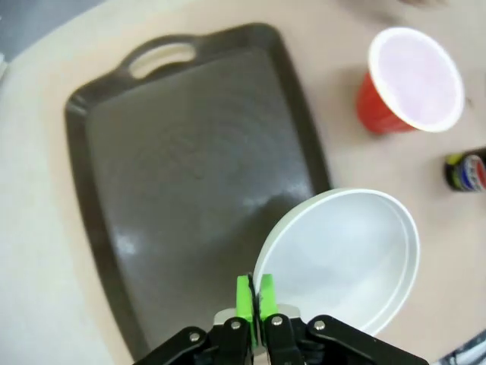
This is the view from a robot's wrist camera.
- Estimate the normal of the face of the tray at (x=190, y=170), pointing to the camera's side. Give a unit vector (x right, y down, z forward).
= [-0.07, -0.04, -1.00]
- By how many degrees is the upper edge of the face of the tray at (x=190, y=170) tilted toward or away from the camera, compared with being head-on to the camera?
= 5° away
